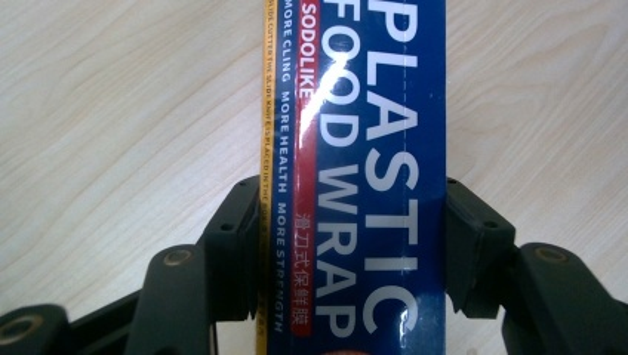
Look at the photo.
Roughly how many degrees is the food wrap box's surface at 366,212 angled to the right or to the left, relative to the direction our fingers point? 6° right
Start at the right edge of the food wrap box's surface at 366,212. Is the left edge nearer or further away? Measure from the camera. Nearer
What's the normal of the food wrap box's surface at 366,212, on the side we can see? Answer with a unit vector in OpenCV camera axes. [0.10, -0.09, -0.99]
